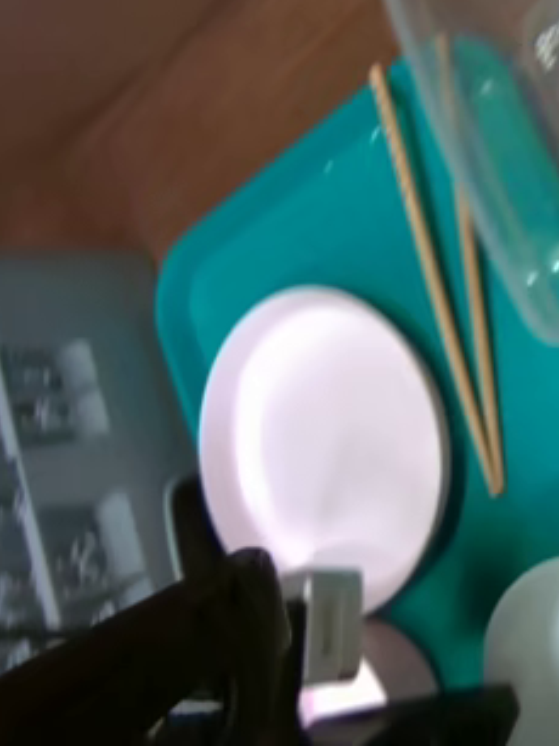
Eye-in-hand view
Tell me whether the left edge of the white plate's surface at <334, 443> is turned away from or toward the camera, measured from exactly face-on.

Away.

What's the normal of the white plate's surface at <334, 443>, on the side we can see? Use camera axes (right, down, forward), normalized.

x=-0.75, y=0.07, z=-0.65

